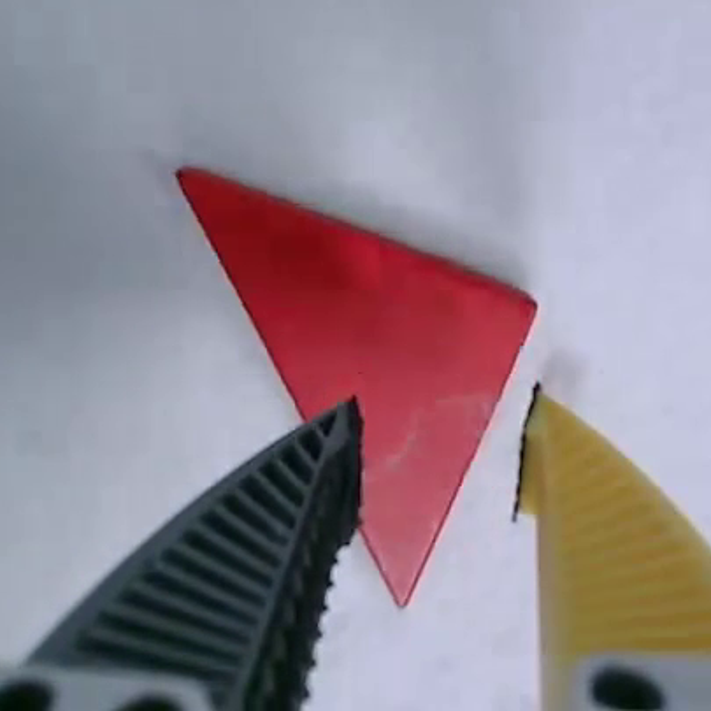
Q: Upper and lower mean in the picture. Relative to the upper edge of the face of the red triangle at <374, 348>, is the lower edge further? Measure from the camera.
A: yes
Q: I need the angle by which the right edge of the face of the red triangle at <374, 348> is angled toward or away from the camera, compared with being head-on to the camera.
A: 1° away from the camera
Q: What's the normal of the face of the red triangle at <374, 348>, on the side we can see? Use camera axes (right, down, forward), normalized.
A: (0.00, 0.34, -0.94)
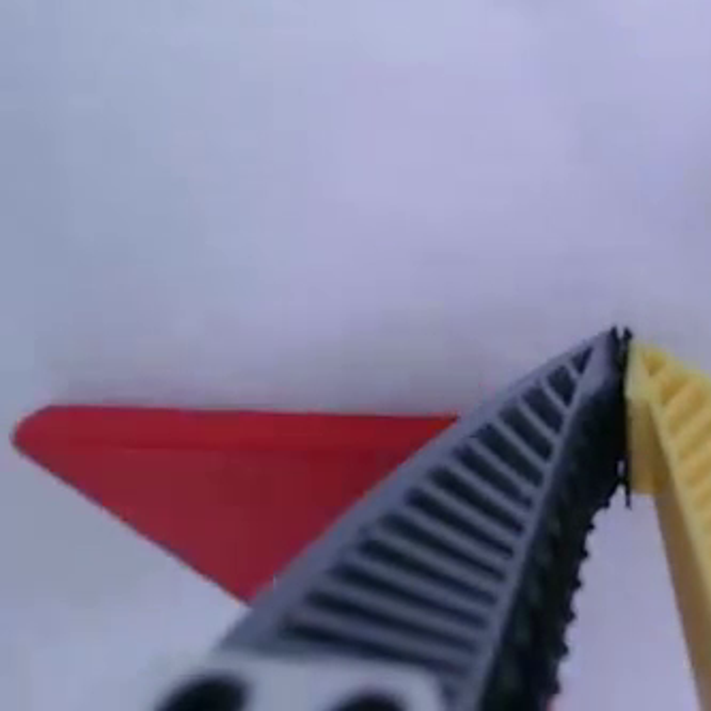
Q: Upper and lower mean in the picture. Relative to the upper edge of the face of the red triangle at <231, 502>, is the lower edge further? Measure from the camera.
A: yes
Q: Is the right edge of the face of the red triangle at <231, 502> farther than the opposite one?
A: no
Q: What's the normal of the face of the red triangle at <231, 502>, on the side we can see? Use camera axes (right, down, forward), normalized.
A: (-0.35, 0.53, -0.78)
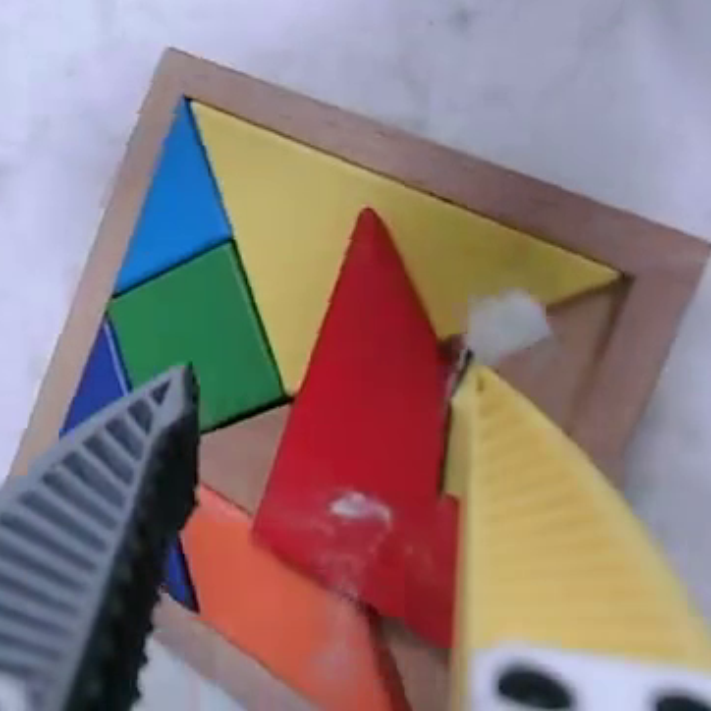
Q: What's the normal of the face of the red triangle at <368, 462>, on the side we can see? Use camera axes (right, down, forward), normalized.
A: (-0.36, 0.03, -0.93)
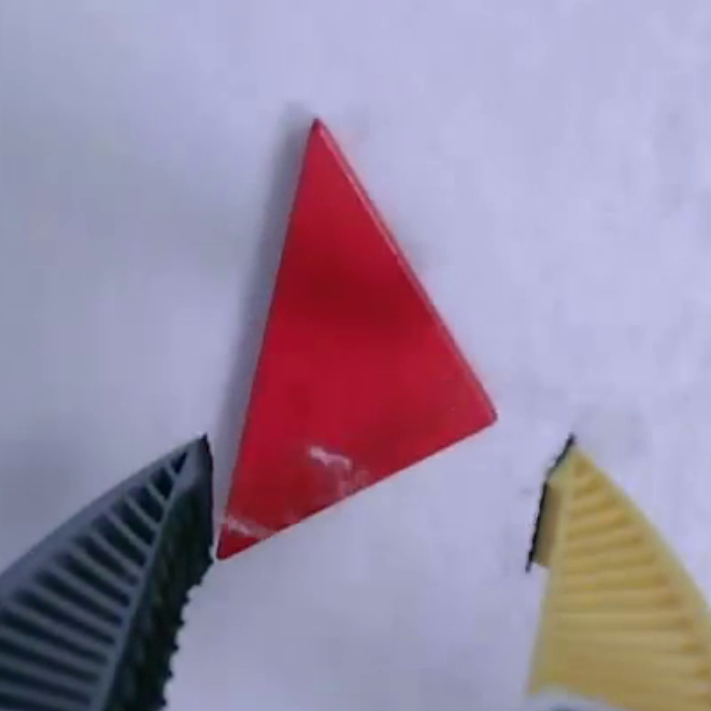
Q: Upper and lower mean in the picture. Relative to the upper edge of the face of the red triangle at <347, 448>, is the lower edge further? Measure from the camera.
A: yes
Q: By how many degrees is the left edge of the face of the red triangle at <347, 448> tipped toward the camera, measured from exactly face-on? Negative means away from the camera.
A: -3
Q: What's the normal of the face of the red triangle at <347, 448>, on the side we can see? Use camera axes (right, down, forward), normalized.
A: (-0.03, 0.35, -0.94)
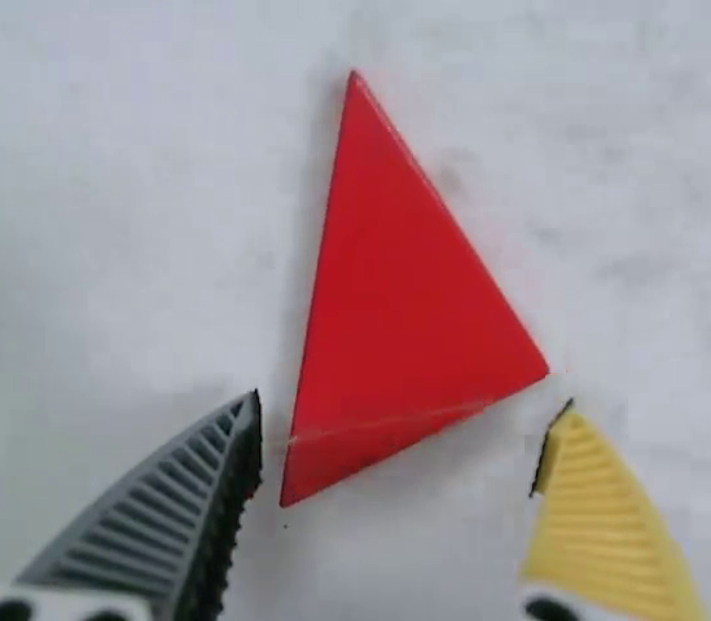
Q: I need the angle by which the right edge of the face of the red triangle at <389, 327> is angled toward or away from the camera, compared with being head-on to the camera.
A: 6° away from the camera
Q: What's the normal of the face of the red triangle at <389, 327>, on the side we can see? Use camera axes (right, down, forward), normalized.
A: (0.04, 0.24, -0.97)
